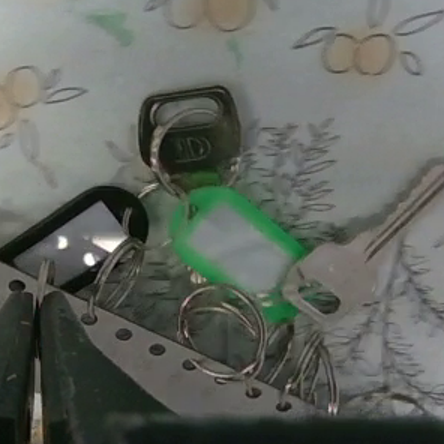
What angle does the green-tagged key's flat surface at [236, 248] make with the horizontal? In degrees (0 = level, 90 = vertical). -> 2 degrees
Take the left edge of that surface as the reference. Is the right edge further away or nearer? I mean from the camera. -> further away
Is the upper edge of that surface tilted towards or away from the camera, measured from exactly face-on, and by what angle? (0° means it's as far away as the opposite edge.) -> towards by 27 degrees
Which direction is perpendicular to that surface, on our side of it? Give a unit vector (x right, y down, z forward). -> x=0.18, y=0.41, z=-0.90
